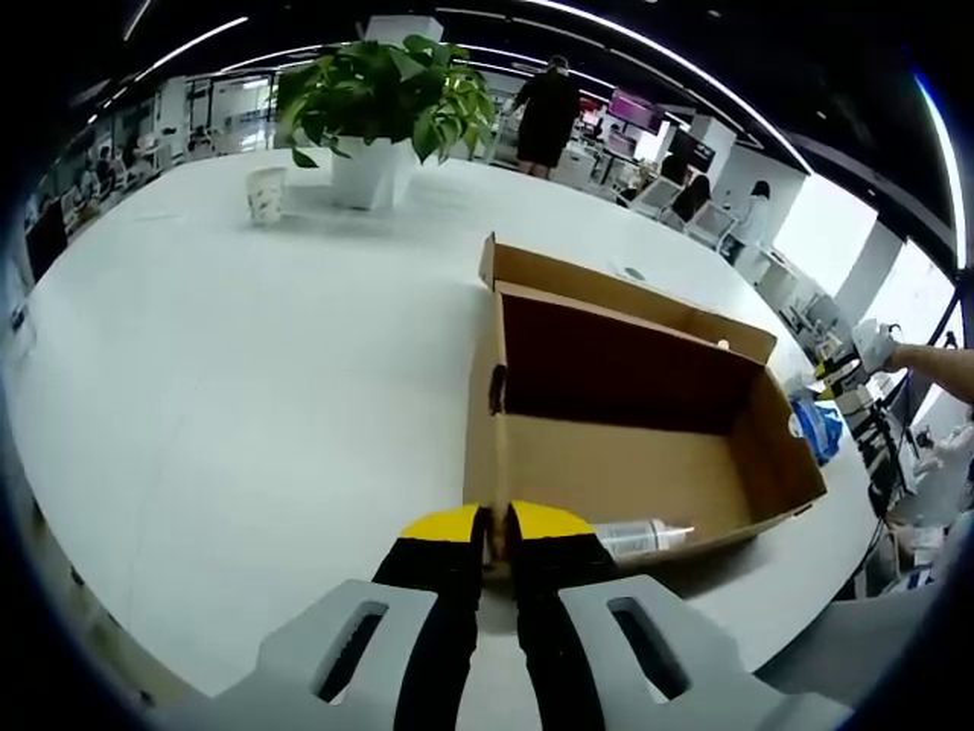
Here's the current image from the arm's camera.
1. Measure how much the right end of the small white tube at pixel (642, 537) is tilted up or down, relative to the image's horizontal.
2 degrees up
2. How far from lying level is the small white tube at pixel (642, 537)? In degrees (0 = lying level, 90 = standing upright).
4 degrees
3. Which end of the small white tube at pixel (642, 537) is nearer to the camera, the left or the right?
Left
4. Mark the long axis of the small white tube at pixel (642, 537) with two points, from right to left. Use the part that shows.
(693, 534) and (591, 538)
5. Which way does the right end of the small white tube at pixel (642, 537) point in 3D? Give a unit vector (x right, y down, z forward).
(0.96, 0.25, 0.15)
